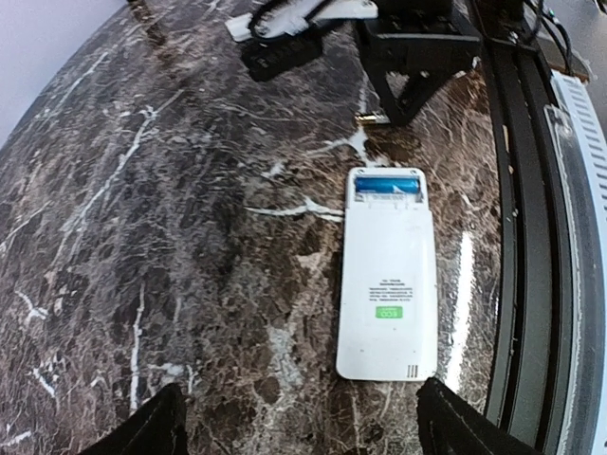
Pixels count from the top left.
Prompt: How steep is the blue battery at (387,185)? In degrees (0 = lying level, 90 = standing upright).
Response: 0 deg

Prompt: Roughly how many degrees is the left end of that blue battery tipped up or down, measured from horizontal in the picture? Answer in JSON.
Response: {"direction": "none", "degrees": 0}

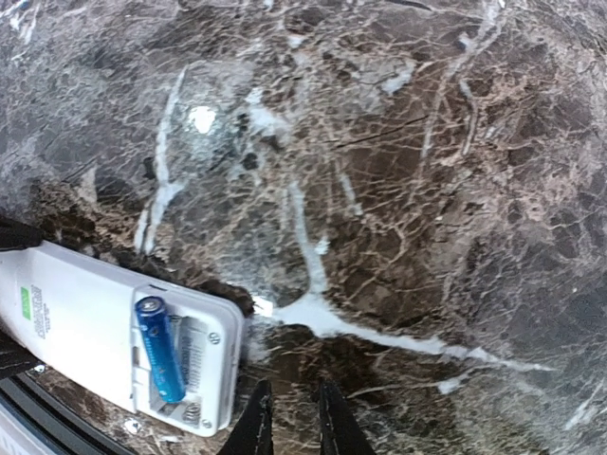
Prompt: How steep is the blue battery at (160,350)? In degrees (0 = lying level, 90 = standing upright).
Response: 9 deg

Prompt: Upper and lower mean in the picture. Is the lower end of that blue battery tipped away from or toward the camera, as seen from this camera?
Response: Away

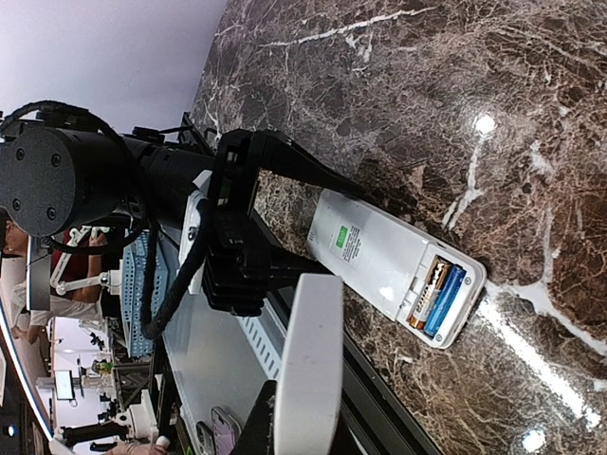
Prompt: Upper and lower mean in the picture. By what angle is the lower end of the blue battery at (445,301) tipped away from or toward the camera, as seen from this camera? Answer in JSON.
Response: {"direction": "away", "degrees": 16}

